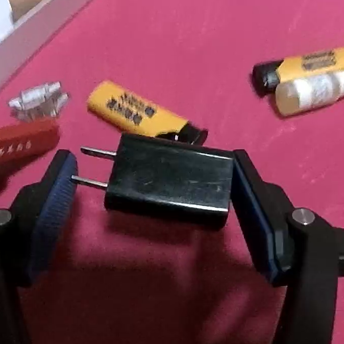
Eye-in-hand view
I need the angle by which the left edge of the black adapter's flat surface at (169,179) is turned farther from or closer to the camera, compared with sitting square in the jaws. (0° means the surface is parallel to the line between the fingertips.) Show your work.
Normal (right, down, forward): [0.08, -0.31, -0.95]
Line between the fingertips: [1.00, -0.01, 0.07]
Result: closer by 1°
